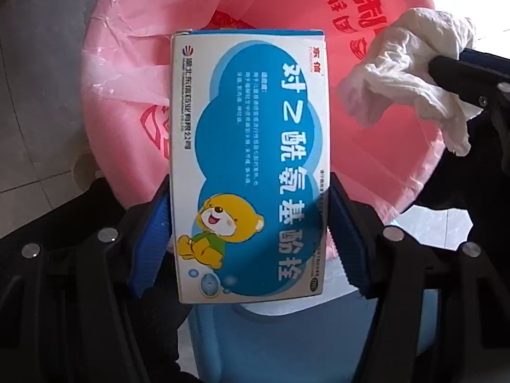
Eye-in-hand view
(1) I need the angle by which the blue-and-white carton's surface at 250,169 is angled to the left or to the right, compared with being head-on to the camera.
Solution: to the right by 7°
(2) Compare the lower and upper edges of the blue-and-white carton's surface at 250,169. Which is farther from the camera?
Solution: the lower edge
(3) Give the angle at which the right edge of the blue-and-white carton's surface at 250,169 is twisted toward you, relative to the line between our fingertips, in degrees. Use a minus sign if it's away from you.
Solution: -6
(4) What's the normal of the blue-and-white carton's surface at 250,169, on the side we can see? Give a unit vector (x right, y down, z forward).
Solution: (0.13, 0.22, -0.97)
